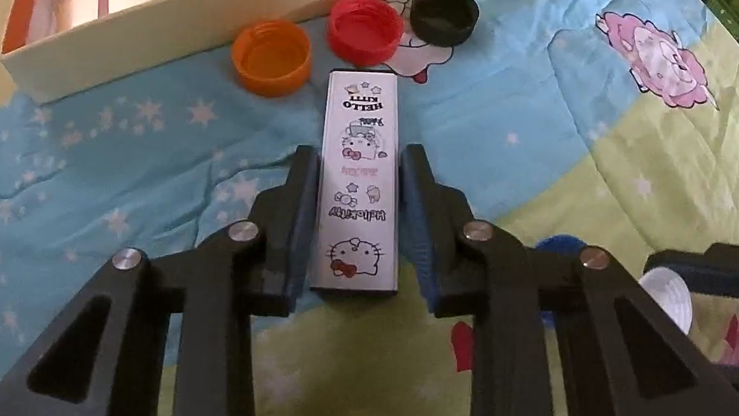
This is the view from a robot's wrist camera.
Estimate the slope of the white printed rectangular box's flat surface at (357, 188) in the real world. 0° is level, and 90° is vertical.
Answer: 3 degrees
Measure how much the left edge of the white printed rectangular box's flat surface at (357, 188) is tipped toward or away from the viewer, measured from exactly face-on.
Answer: toward the viewer by 1 degree
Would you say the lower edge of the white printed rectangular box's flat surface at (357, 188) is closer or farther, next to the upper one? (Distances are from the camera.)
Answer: closer
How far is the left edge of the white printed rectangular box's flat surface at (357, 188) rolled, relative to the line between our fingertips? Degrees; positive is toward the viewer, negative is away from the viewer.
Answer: 1
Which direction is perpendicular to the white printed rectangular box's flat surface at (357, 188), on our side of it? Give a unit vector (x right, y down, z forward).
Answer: [0.05, -0.29, -0.96]
